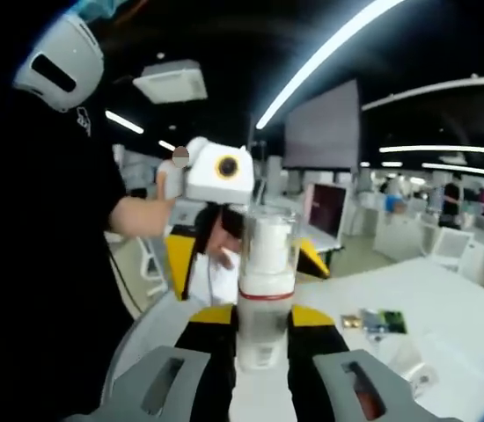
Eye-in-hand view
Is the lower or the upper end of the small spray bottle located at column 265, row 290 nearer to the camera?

Upper

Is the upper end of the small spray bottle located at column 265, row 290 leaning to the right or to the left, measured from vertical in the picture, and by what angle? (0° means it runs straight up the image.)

Right by 6°

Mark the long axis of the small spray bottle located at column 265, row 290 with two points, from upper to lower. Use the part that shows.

column 273, row 206 and column 256, row 372

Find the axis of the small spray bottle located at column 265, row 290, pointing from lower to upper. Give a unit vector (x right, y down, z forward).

x=0.06, y=-0.99, z=-0.15

